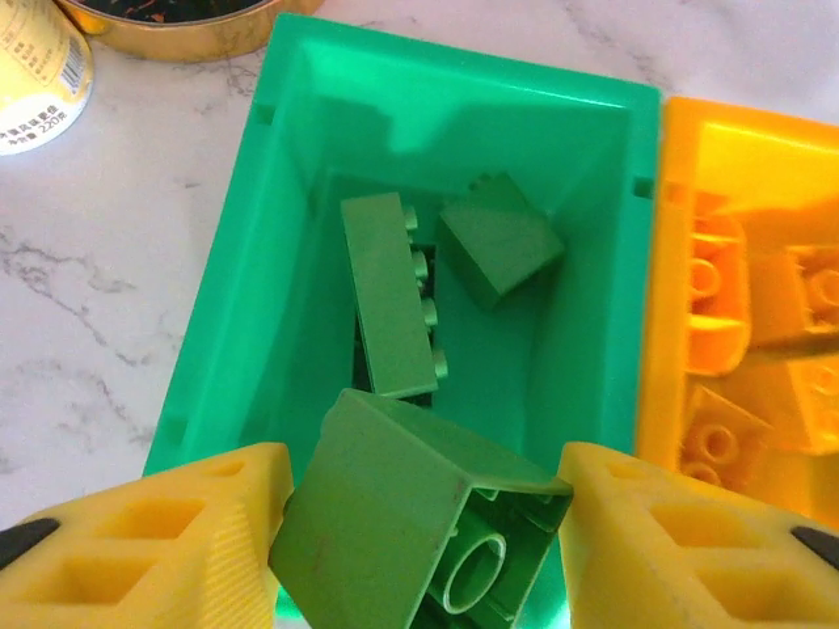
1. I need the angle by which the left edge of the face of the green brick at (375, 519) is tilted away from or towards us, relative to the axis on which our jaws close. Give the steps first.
Normal (right, down, forward): [-0.52, -0.36, -0.77]
Line between the fingertips: [1.00, 0.01, -0.01]
Result: away by 31 degrees
